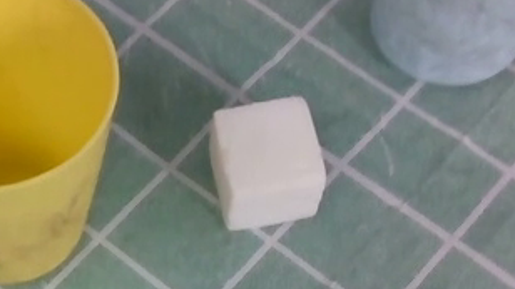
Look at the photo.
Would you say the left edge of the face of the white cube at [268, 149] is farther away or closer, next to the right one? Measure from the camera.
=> Closer.
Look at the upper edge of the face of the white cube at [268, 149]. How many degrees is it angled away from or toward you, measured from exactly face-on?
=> Away from me by 31 degrees.
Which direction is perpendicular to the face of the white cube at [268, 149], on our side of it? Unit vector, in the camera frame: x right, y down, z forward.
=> (0.13, -0.51, -0.85)
